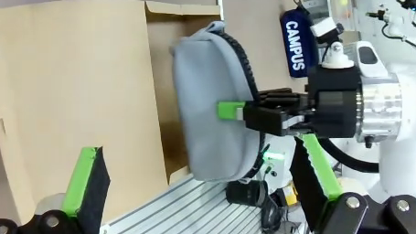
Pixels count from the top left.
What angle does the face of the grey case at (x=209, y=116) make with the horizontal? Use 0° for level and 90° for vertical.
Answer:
76 degrees
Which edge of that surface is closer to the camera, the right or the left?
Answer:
The right edge
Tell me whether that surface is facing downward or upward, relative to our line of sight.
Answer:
Downward
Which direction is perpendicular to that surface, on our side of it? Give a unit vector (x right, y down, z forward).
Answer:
[-0.34, 0.25, -0.90]
